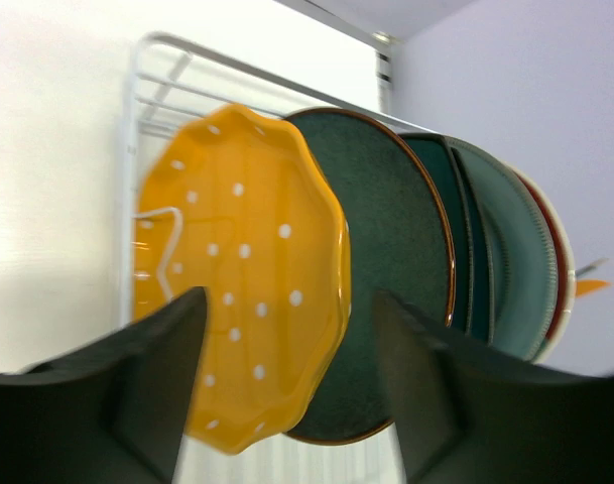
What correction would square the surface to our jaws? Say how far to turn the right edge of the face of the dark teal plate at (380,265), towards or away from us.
Turn it away from us by 31°
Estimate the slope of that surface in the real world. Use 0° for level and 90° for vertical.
70°
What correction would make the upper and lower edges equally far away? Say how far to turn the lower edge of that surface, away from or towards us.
Turn it away from us by 5°
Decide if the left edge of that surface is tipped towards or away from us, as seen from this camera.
Away from us
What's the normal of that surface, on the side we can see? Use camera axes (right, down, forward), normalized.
x=-0.49, y=-0.14, z=-0.86
